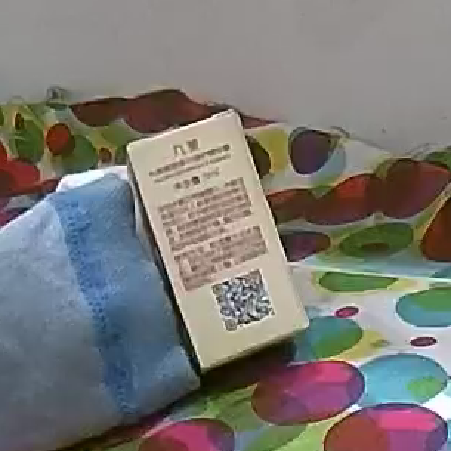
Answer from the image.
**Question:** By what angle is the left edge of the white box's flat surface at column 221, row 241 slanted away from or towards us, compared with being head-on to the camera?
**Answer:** 6° towards

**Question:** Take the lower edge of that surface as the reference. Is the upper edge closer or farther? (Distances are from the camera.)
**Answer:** farther

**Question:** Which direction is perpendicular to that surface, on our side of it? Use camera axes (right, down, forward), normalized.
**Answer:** [0.11, -0.20, -0.97]

